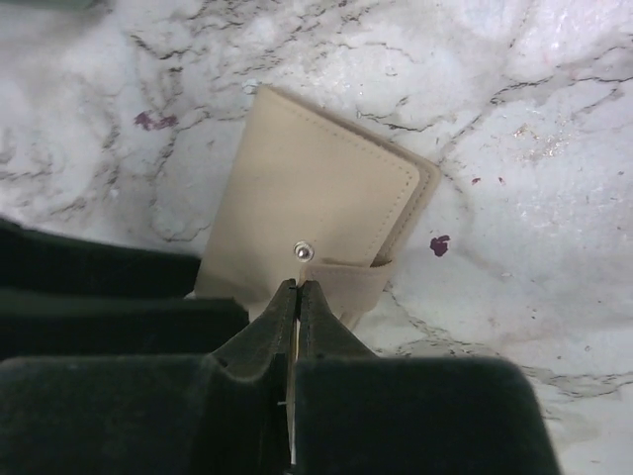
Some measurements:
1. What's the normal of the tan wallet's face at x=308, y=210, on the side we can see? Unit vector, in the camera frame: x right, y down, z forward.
(-0.44, 0.20, -0.87)
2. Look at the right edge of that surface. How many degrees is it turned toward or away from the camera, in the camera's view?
Toward by 28°.
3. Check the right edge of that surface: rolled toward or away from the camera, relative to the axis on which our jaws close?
Toward.
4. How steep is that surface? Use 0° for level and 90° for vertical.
10°.
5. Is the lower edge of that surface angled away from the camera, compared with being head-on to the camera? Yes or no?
Yes.
